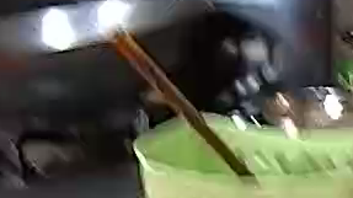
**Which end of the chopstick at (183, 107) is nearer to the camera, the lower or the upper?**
The upper end

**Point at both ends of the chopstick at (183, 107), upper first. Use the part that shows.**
(115, 33) and (251, 181)

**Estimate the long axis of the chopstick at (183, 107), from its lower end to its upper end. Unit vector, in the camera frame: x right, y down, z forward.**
x=-0.64, y=-0.70, z=-0.32

